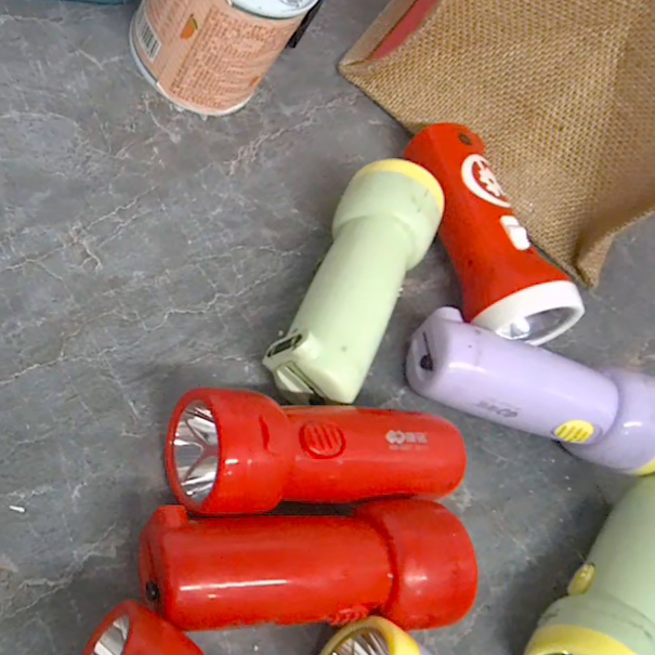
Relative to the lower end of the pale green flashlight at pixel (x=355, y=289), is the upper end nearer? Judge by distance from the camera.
no
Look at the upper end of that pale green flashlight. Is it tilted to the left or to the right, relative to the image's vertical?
to the right
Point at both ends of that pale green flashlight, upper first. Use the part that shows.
(x=412, y=162) and (x=302, y=406)
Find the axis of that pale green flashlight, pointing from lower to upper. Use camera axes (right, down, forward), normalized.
x=0.33, y=-0.72, z=0.61
